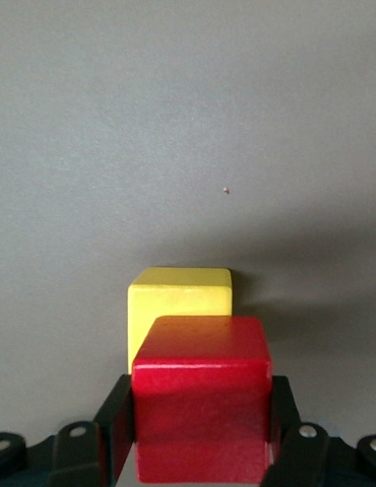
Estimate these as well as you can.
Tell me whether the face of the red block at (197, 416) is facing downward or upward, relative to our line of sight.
down

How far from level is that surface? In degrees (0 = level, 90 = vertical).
1 deg

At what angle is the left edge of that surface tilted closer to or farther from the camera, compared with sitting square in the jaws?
0 deg

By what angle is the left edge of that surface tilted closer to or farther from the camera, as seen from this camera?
farther by 4 deg

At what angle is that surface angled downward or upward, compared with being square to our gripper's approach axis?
down by 3 deg

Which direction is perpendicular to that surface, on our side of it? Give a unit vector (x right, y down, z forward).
[-0.09, 0.12, -0.99]

